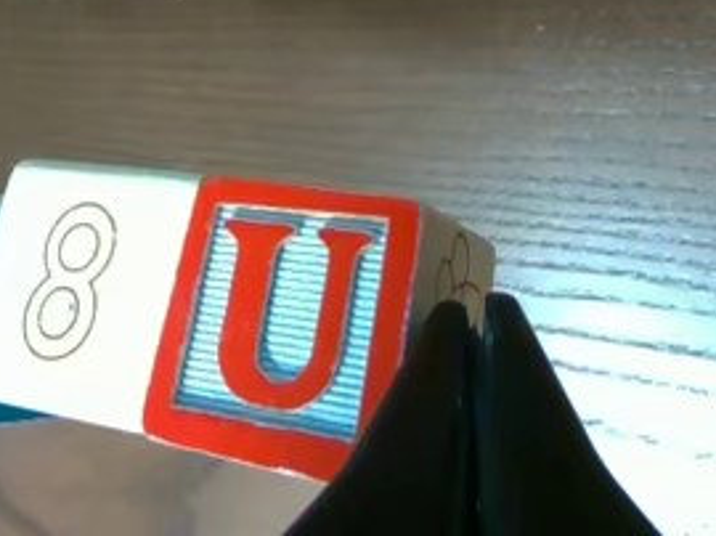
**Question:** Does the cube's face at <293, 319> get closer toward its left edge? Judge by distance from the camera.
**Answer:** no

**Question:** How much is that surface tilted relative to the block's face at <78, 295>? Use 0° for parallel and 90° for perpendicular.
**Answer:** 2°

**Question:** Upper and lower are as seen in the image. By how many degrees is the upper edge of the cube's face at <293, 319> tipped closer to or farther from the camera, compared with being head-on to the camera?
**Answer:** 6° farther

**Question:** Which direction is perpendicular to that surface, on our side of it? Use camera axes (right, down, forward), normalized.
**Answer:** x=-0.39, y=-0.13, z=-0.91

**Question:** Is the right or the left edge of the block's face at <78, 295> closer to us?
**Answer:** right

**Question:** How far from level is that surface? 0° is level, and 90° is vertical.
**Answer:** 24°

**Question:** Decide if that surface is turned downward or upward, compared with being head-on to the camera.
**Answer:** up

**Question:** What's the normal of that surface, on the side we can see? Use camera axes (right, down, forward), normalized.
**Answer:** x=-0.42, y=-0.14, z=-0.90

